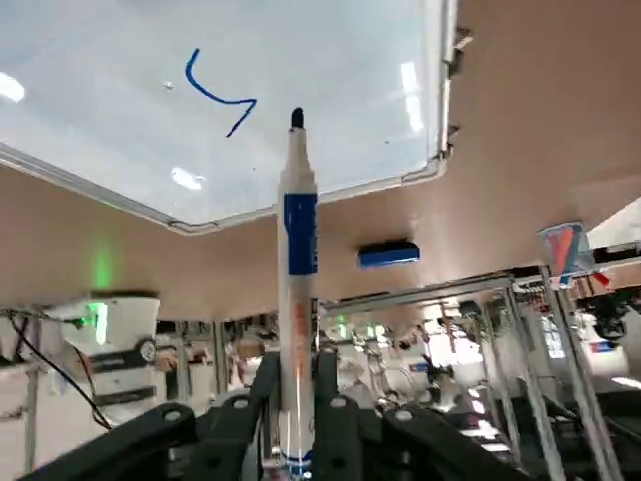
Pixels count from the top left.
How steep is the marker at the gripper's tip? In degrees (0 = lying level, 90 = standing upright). 69°.
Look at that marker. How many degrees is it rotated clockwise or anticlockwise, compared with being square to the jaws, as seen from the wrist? 1° clockwise.
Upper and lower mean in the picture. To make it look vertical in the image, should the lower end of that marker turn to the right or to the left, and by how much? 0°.
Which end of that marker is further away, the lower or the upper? The lower end.
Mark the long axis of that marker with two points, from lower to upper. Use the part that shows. 297,476 and 298,108
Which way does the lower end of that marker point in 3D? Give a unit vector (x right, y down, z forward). [-0.01, 1.00, 0.07]
